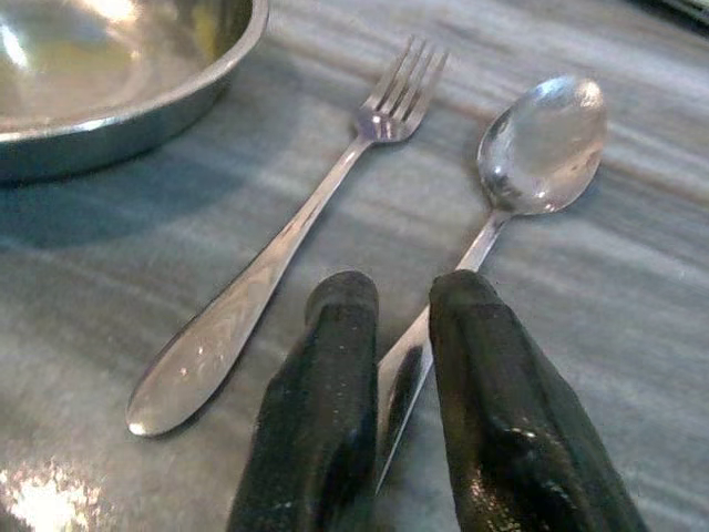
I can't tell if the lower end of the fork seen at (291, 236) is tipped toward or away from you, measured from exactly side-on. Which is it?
Toward me.
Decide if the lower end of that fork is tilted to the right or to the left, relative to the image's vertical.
To the left.
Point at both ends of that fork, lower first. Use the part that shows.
(137, 435) and (439, 46)
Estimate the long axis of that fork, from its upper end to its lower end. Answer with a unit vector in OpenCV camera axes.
(-0.44, 0.70, -0.57)
